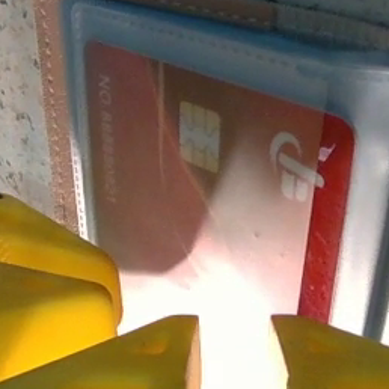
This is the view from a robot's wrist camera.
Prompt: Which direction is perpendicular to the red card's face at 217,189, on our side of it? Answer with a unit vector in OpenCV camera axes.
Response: (-0.65, 0.40, -0.65)

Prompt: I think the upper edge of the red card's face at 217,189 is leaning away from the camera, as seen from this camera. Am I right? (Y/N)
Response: N

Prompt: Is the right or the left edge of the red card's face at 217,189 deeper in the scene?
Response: The left edge

